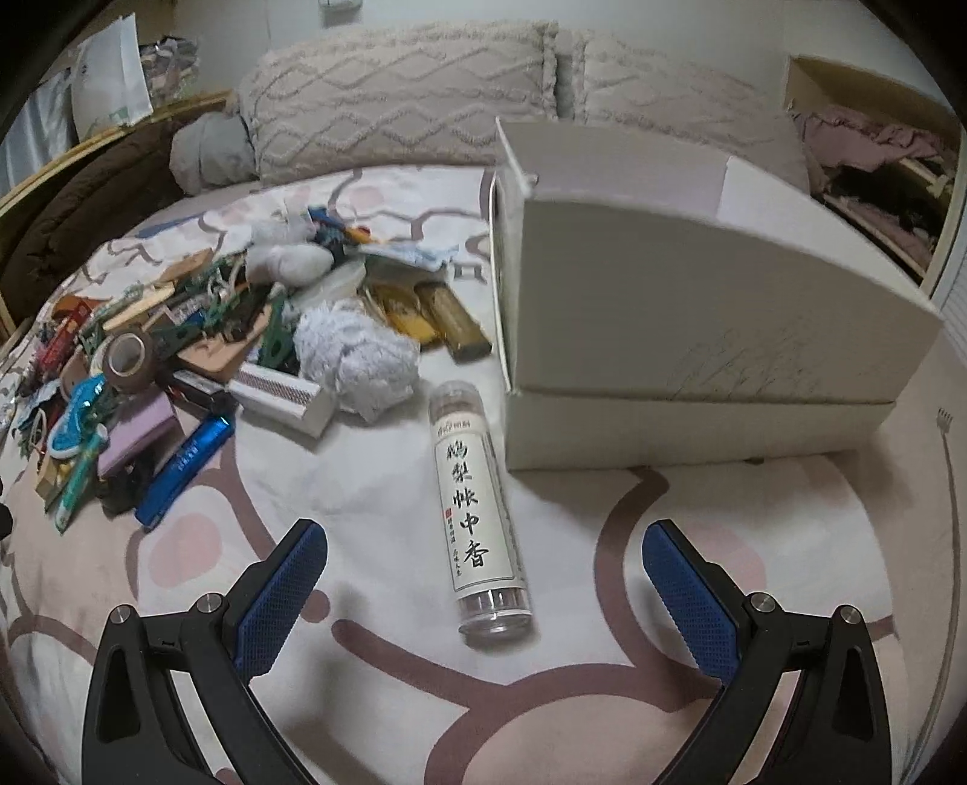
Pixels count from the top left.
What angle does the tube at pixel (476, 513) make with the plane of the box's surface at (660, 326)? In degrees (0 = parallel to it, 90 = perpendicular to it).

79 degrees.

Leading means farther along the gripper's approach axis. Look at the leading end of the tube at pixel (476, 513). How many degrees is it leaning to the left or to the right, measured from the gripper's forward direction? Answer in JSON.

{"direction": "left", "degrees": 12}

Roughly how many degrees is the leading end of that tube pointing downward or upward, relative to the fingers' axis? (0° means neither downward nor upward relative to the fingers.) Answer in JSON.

{"direction": "up", "degrees": 34}

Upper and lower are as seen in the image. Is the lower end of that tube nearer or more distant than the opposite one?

Nearer.

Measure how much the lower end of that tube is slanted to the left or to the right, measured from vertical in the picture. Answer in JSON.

{"direction": "right", "degrees": 11}

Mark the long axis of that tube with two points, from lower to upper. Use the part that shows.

(501, 644) and (452, 380)

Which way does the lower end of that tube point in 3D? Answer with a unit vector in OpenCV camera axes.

[0.17, 0.70, -0.69]

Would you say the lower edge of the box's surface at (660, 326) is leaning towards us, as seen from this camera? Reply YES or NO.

NO

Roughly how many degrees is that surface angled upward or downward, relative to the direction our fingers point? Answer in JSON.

{"direction": "down", "degrees": 33}

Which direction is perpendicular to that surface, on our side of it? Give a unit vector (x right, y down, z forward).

[-0.03, 0.70, -0.71]

